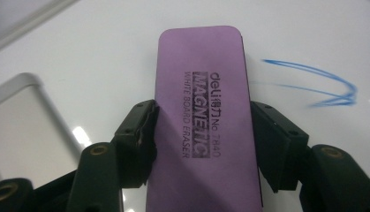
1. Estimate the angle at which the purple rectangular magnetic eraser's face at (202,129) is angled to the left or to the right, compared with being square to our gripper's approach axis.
to the left by 6 deg
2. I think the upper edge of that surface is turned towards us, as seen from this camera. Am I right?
no
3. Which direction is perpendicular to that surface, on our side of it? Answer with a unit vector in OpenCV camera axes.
(-0.07, -0.27, -0.96)
